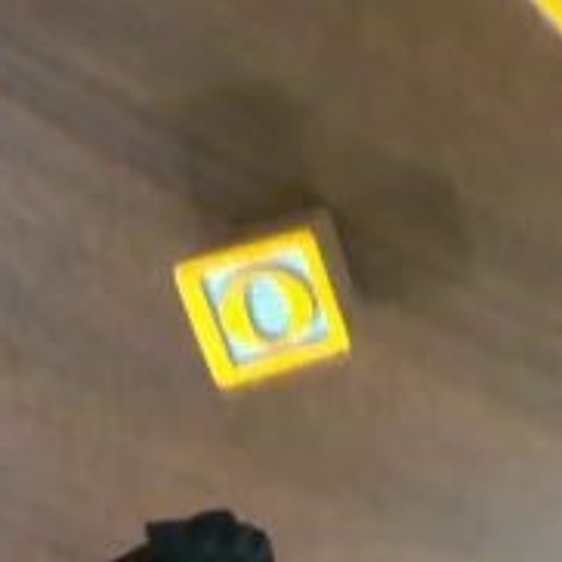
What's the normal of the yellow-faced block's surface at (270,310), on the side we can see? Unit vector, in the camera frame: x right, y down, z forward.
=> x=-0.09, y=0.30, z=-0.95
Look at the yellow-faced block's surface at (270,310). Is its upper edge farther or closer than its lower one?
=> closer
